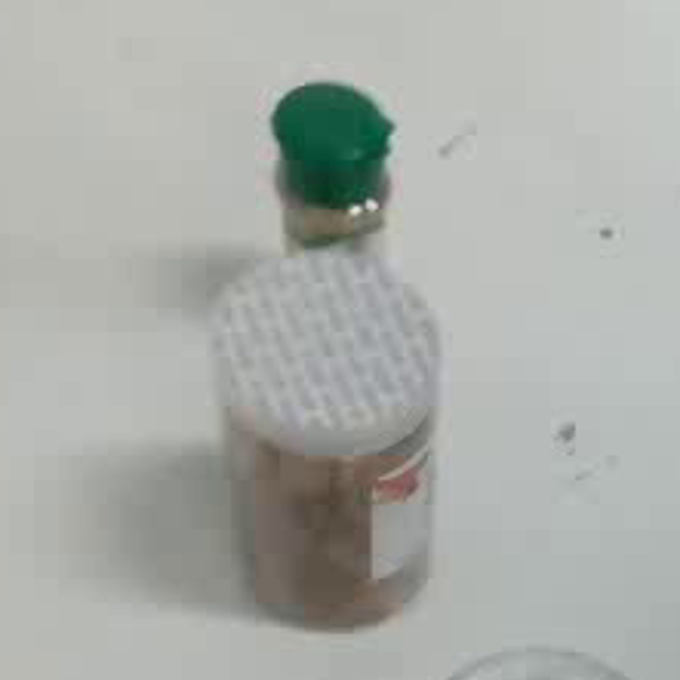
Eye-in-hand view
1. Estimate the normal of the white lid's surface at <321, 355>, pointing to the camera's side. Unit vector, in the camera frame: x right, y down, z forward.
[-0.02, -0.59, -0.81]
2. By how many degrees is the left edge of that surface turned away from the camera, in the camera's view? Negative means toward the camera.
2
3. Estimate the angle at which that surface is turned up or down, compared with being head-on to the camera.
Up by 36 deg.
